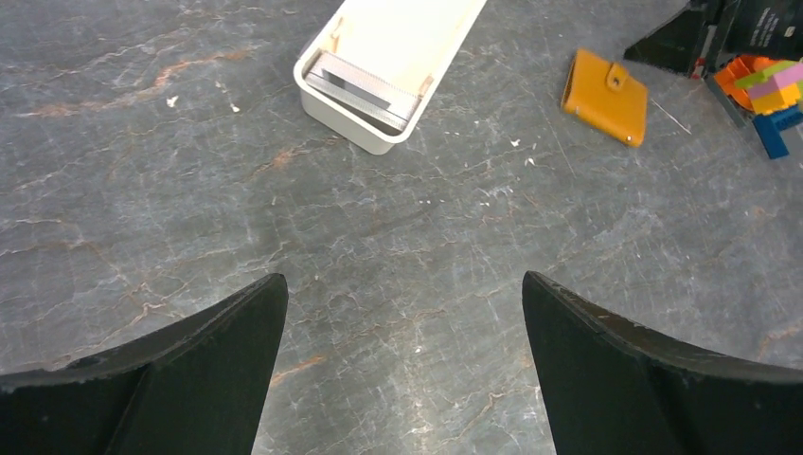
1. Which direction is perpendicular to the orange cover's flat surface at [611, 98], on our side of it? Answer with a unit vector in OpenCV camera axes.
[0.29, -0.20, -0.94]
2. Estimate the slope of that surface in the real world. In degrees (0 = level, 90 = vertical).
1°
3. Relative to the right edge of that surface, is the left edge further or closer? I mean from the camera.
closer
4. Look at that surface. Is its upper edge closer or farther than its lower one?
farther
